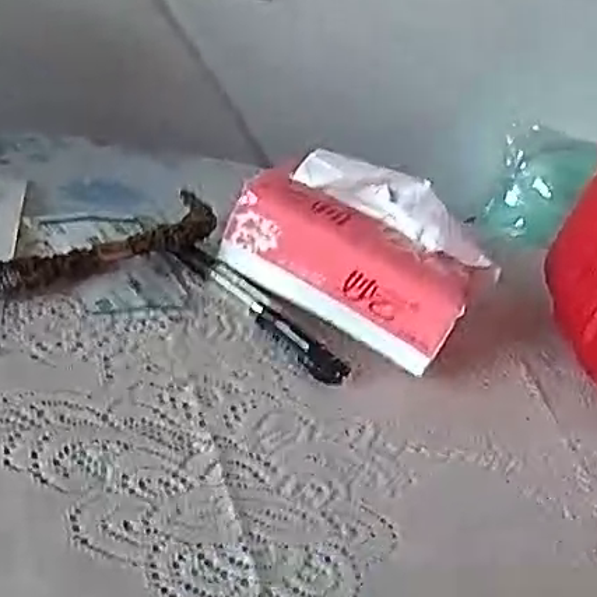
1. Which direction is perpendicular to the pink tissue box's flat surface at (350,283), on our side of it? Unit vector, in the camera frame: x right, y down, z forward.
x=-0.29, y=0.34, z=-0.89
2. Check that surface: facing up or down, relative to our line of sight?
down
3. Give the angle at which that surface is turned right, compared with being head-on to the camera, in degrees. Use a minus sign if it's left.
-15
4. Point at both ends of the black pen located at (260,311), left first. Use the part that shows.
(176,242) and (341,383)
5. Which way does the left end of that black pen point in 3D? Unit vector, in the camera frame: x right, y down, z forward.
x=-0.69, y=-0.59, z=0.42
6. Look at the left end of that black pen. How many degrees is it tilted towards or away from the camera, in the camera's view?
away from the camera by 27 degrees
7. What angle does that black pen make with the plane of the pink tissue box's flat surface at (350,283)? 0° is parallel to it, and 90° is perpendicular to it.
22 degrees
